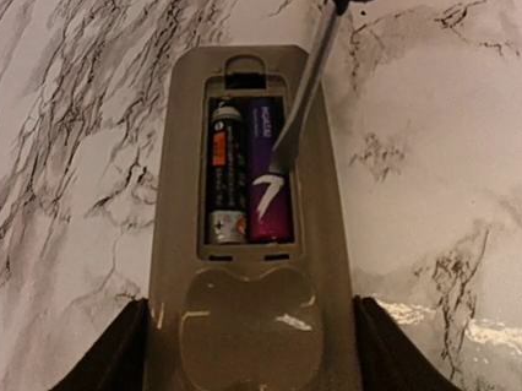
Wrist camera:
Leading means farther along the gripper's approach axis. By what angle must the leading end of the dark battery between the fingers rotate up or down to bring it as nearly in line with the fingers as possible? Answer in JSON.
{"turn": "down", "degrees": 27}
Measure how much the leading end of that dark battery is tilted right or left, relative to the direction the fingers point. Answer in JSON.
{"direction": "left", "degrees": 1}
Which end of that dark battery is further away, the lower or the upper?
the upper end
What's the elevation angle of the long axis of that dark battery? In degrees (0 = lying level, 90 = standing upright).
3°
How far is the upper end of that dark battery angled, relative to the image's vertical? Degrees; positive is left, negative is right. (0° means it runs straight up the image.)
0
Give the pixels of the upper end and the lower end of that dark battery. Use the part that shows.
226,102 and 226,243
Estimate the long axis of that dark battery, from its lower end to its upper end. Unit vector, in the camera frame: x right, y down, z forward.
[-0.04, -0.89, 0.45]
